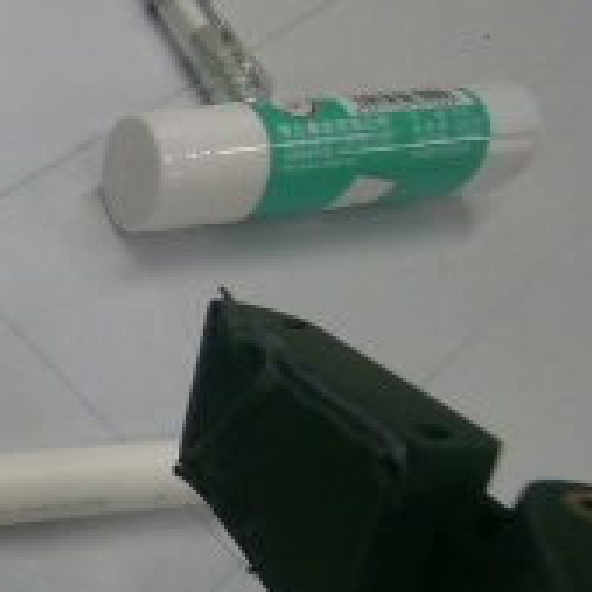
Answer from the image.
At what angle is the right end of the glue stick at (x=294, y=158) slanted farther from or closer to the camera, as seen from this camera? Farther from the camera by 40°.
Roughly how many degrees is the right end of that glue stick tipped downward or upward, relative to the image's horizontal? Upward by 7°.
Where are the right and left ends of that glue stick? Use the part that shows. (x=538, y=129) and (x=102, y=180)
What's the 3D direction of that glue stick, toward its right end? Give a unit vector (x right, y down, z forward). (0.79, -0.10, 0.61)
